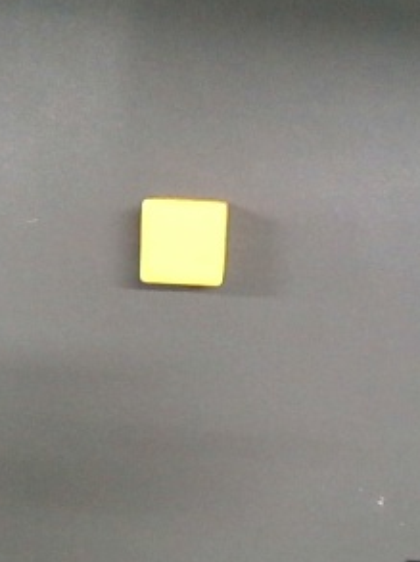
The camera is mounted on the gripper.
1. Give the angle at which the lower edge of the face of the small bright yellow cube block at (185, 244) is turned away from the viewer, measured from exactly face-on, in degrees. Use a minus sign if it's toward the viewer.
1
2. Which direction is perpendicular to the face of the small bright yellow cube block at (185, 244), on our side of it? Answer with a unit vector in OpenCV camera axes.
[0.02, 0.07, -1.00]
